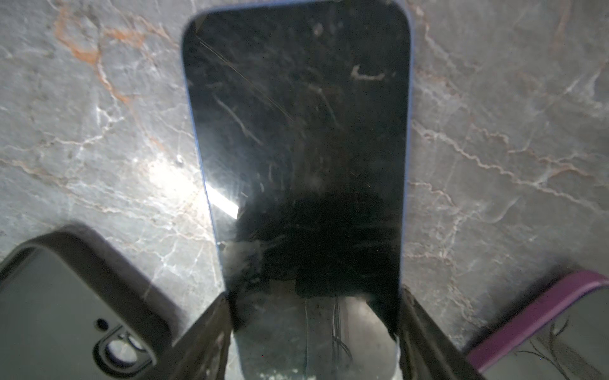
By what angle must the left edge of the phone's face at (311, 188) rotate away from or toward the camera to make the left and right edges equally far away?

0°

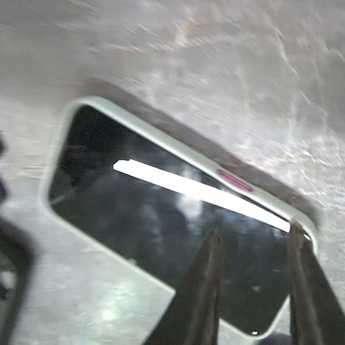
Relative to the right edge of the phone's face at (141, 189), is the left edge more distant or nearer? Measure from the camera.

more distant

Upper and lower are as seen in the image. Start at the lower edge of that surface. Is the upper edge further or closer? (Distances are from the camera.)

closer

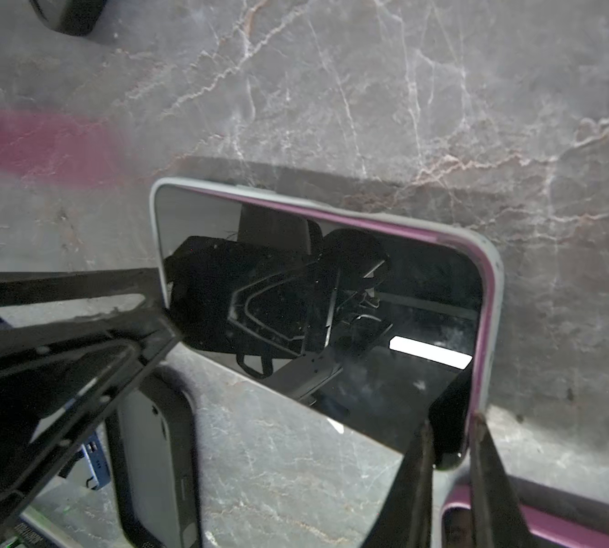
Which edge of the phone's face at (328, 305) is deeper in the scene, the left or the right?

left

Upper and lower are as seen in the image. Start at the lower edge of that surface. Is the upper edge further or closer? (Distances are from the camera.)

closer

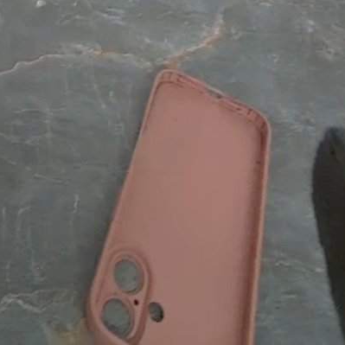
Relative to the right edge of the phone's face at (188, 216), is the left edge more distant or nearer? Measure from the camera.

nearer

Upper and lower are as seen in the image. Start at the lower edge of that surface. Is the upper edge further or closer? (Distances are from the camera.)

further

